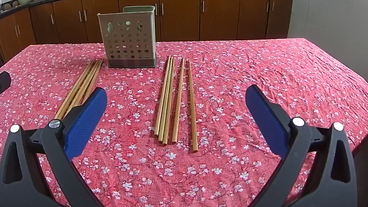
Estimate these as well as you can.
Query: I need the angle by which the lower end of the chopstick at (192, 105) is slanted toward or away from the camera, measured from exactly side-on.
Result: 49° toward the camera
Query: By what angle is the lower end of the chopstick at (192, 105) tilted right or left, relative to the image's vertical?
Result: 4° right
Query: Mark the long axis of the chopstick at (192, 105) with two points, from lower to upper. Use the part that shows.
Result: (195, 151) and (189, 59)
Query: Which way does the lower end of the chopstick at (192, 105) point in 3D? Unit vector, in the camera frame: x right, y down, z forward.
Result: x=0.01, y=0.70, z=-0.72
